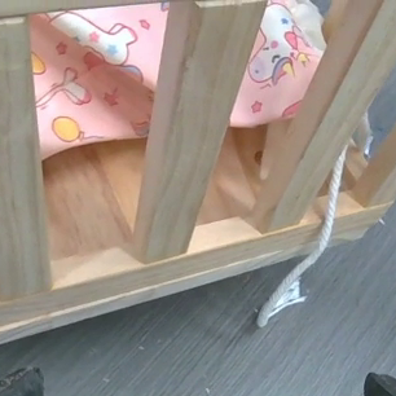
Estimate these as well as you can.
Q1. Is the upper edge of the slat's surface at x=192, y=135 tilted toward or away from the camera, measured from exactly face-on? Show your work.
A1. Normal (right, down, forward): (0.39, 0.74, -0.55)
Result: Toward the camera.

